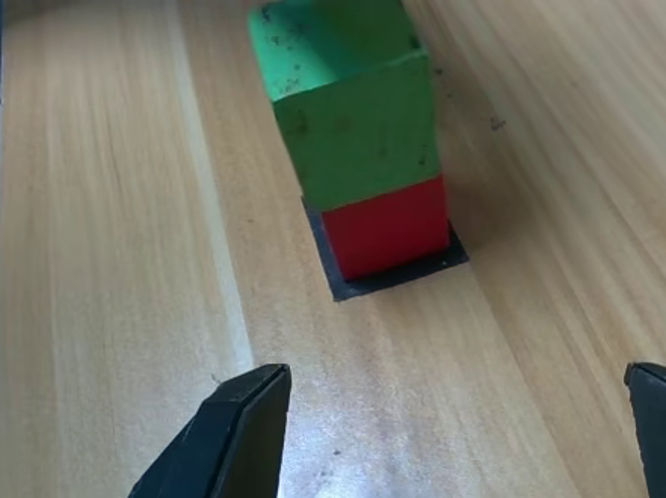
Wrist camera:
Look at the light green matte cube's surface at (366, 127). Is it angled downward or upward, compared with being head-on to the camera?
Downward.
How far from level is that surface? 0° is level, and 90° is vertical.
90 degrees.
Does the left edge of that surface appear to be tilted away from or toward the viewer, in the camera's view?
Toward the viewer.
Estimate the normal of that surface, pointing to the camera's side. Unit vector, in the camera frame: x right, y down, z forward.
x=0.21, y=0.74, z=-0.64
